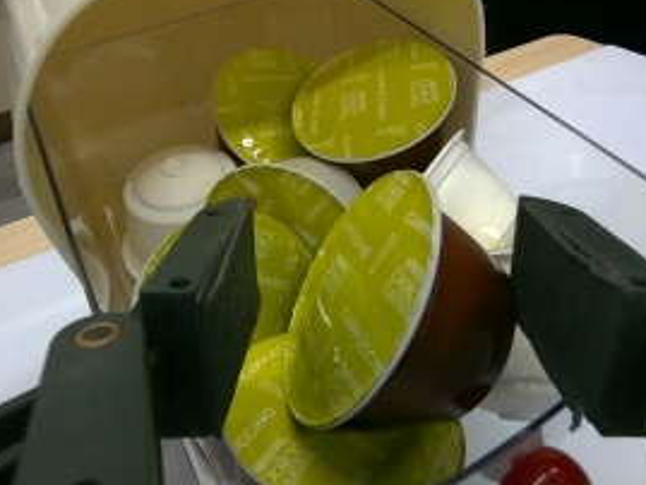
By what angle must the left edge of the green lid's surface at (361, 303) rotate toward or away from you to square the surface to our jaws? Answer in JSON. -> {"turn": "toward", "degrees": 46}
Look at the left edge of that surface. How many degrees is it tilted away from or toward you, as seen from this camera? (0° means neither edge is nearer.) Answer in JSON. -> {"direction": "away", "degrees": 48}
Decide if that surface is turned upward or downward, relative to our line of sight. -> Up.
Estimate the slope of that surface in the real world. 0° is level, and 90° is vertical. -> 41°.
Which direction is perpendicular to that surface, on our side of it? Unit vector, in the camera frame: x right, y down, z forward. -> [-0.74, -0.40, -0.54]
